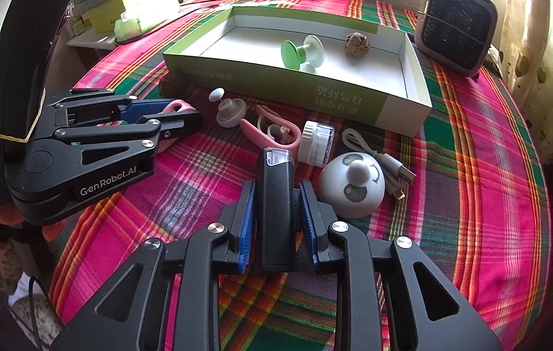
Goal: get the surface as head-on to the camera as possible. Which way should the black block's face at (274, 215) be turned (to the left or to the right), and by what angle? turn it to the left by 3°
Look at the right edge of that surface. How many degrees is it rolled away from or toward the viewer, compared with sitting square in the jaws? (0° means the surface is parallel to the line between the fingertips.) away from the viewer by 3°
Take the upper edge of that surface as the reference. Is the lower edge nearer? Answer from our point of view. yes
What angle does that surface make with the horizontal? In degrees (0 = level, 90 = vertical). 7°
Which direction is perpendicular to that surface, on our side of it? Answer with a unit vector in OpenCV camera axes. x=0.06, y=-0.39, z=-0.92
